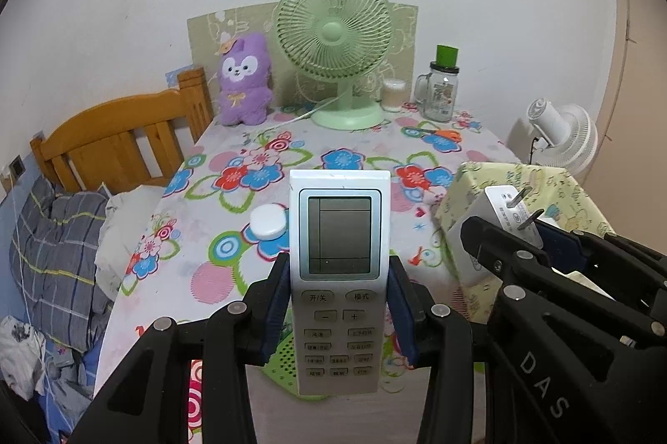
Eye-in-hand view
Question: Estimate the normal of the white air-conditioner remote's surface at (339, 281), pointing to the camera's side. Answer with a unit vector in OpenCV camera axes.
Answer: [0.05, 0.11, -0.99]

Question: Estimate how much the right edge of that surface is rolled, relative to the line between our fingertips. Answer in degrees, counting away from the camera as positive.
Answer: 2

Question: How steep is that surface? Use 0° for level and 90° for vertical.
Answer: 50°

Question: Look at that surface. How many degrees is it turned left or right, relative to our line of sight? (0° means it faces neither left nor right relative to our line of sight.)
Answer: Right by 4°

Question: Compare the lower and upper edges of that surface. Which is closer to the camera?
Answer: The upper edge

